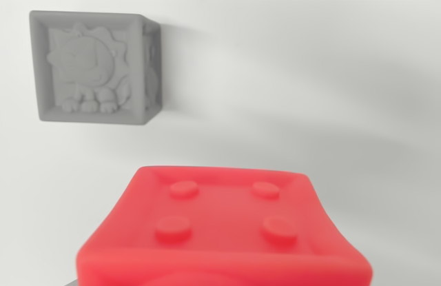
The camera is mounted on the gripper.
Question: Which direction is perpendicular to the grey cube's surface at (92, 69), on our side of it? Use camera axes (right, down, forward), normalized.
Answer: [-0.06, 0.20, -0.98]

